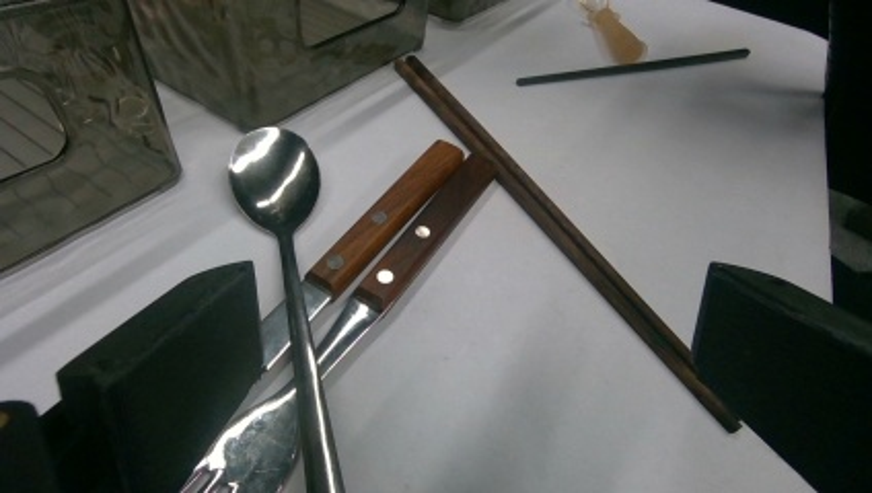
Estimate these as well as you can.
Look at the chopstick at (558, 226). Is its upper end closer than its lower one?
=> no
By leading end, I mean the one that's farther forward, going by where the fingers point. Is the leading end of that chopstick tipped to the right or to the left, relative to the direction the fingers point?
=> left
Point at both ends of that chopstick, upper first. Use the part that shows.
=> (402, 55) and (739, 426)
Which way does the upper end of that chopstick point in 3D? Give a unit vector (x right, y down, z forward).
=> (-0.48, -0.71, 0.52)
